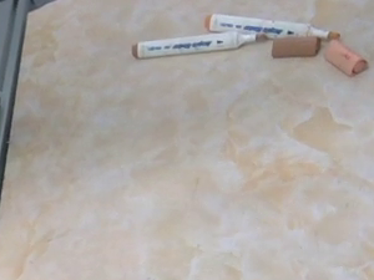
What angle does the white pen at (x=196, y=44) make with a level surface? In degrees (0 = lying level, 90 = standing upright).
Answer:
0°.
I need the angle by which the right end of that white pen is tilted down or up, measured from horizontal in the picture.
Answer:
6° up.
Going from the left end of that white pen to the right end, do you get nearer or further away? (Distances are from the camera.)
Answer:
Nearer.
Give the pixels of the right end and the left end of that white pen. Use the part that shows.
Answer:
(x=265, y=36) and (x=132, y=51)
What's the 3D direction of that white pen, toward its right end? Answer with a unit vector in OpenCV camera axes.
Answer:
[0.94, 0.05, -0.35]
